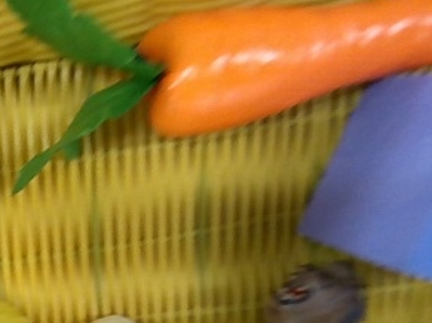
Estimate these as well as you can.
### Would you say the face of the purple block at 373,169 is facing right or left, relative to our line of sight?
left

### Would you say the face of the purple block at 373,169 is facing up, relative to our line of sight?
yes

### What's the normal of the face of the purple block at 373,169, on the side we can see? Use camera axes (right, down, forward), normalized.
(-0.86, -0.31, -0.41)

